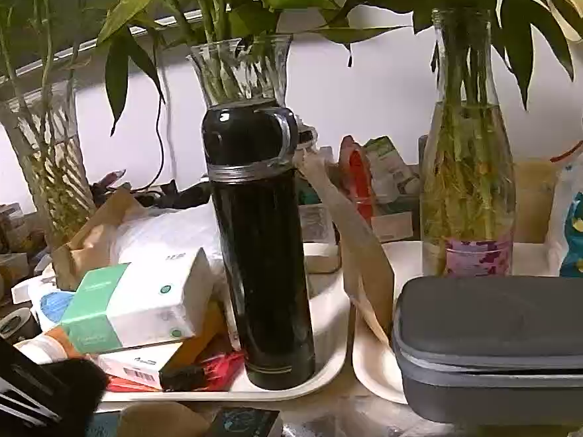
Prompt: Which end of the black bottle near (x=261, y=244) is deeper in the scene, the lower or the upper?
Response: the lower end

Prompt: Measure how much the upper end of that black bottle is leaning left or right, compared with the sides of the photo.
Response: 8 degrees left

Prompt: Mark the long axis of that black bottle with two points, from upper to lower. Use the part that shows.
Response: (x=242, y=101) and (x=281, y=389)

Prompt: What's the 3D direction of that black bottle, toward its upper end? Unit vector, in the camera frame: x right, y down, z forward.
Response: x=-0.09, y=-0.93, z=-0.36

